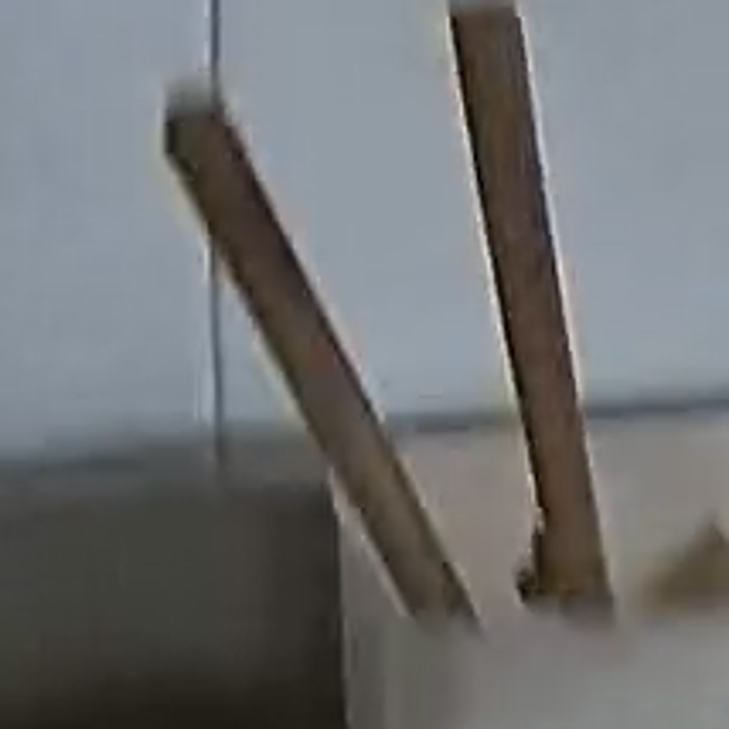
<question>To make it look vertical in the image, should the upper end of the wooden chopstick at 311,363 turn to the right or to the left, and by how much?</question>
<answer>turn it right by 27 degrees</answer>
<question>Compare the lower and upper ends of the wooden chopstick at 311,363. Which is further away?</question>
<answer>lower</answer>
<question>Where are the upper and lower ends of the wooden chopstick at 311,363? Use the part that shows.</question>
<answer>181,97 and 449,626</answer>
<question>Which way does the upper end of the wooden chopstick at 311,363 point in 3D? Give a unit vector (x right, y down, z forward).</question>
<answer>x=-0.35, y=-0.69, z=-0.64</answer>
